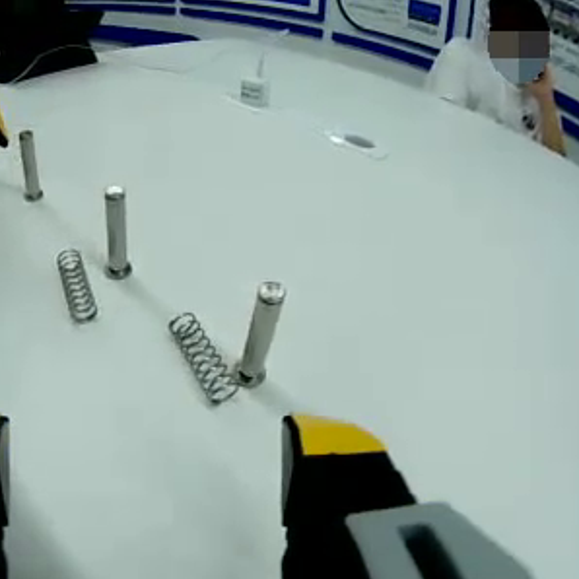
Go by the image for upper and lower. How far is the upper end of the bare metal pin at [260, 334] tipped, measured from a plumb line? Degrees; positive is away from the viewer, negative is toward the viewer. -1
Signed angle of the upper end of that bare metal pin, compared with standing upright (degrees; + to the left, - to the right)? 1
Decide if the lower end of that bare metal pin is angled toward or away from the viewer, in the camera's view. Away
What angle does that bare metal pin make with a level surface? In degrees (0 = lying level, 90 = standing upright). 89°
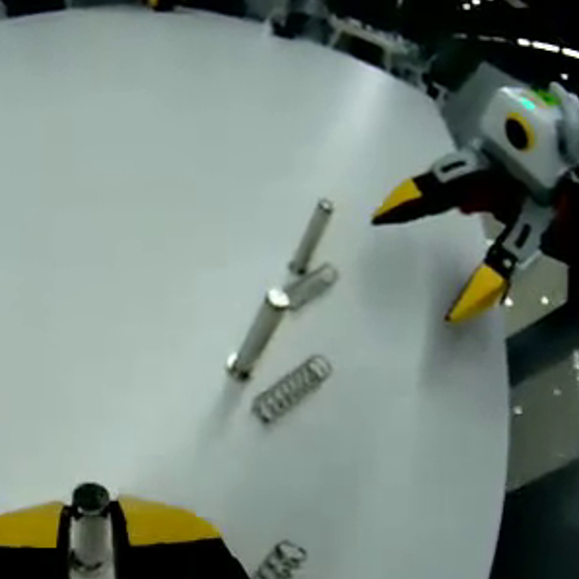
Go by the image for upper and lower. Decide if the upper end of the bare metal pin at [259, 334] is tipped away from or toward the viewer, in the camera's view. Toward
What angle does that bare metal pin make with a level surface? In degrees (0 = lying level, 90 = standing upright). 88°
